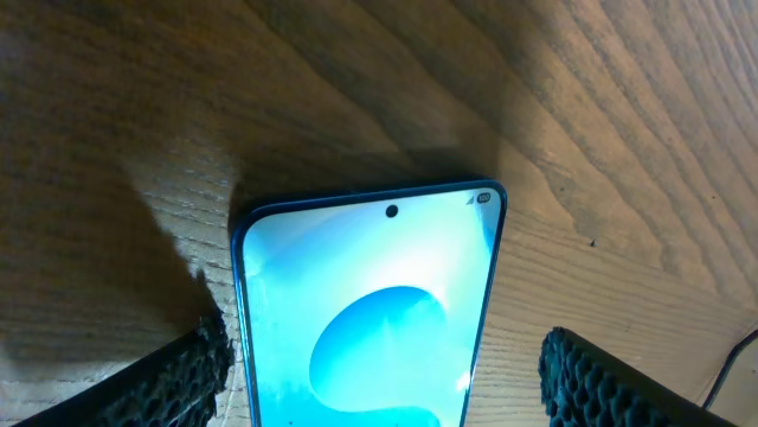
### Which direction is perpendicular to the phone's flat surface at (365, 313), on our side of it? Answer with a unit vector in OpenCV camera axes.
x=0.42, y=0.38, z=-0.83

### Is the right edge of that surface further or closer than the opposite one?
Further.

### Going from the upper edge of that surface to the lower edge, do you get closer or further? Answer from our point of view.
Further.

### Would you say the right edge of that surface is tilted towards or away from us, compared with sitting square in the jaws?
Away.

